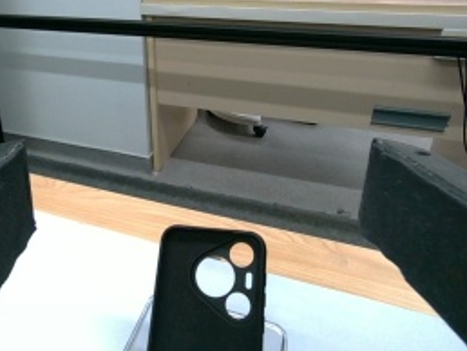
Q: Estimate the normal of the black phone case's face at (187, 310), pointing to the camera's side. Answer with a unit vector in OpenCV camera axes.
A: x=-0.01, y=-0.30, z=-0.95
